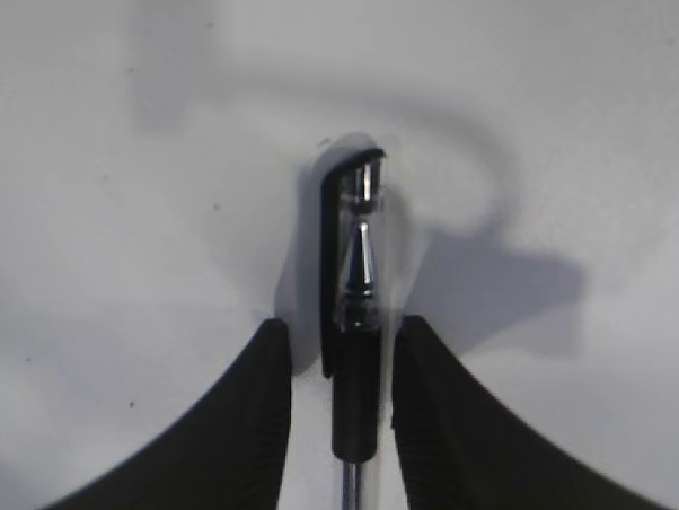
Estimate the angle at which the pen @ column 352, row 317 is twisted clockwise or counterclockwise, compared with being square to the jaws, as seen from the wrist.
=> 2° counterclockwise
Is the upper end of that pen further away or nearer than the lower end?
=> Nearer
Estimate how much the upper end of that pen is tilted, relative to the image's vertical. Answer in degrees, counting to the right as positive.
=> -2
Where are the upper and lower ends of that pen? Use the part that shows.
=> column 346, row 147 and column 357, row 509
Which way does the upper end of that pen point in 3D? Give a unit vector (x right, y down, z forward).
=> [-0.03, -0.95, -0.30]
